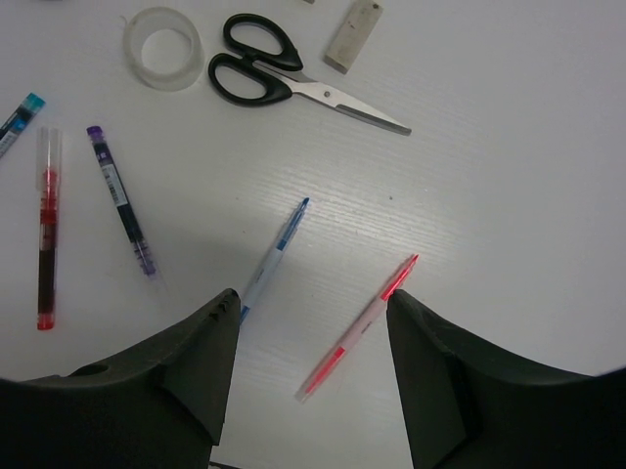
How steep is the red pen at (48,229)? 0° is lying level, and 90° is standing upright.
1 deg
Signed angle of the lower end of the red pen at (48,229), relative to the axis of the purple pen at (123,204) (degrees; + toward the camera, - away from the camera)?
-8
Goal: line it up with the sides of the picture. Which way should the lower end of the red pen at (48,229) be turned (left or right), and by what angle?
turn it 1 deg right
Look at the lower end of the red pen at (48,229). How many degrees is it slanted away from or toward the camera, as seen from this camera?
1 deg away
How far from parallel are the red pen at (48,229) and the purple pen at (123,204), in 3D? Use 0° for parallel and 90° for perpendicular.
22 deg
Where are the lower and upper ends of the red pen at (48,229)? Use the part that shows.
(46,329) and (51,128)
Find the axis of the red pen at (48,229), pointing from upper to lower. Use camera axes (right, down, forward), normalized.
[-0.04, 1.00, 0.01]
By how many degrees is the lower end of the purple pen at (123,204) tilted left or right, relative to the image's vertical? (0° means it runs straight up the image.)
22 deg right
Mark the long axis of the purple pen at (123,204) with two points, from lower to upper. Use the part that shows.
(151,276) and (92,126)
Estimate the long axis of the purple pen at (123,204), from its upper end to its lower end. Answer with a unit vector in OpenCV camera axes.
[0.33, 0.94, 0.10]
